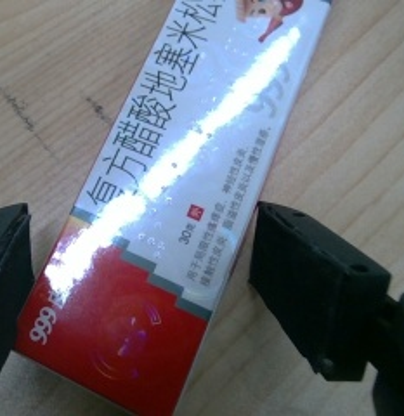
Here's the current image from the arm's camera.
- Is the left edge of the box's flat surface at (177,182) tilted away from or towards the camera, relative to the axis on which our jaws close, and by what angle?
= Away from the camera by 4 deg.
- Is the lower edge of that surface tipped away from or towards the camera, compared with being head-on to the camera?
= Towards the camera.
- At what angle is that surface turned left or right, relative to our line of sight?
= Right by 7 deg.
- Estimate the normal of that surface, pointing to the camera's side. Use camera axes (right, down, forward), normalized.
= x=0.17, y=-0.27, z=-0.95
